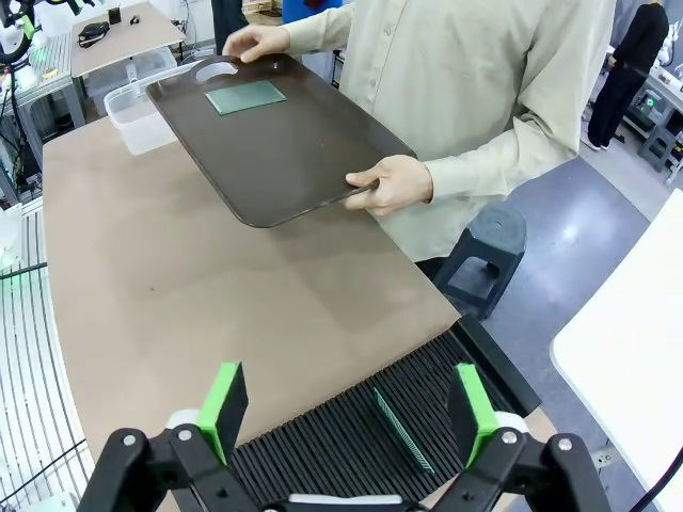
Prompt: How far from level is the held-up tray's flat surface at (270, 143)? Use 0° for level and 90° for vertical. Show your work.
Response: Normal (right, down, forward): x=0.20, y=-0.59, z=-0.78
Up: x=0.10, y=-0.61, z=-0.79
Result: 6°

